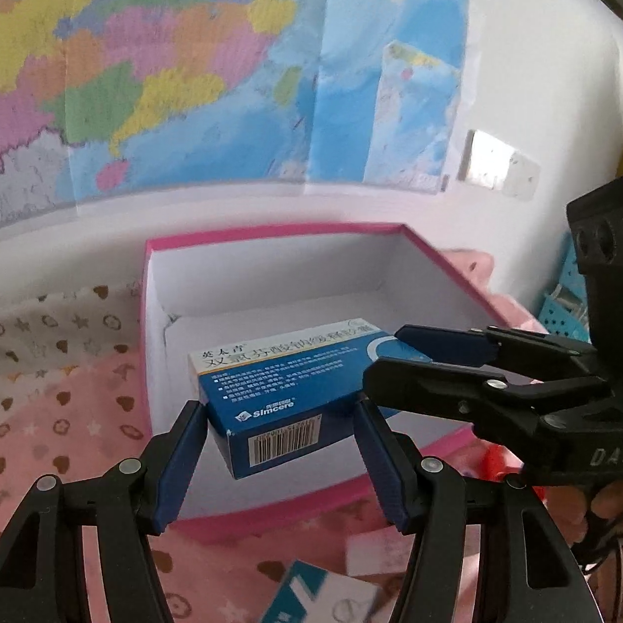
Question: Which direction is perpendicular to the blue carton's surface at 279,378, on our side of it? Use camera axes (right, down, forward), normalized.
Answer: [0.10, -0.88, -0.47]

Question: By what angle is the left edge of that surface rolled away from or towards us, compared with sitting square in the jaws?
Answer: Towards by 2 degrees.

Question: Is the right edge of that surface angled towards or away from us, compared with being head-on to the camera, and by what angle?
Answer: Away by 4 degrees.

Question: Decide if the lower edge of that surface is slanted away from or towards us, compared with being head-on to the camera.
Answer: Towards.

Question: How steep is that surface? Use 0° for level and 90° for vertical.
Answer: 12 degrees.

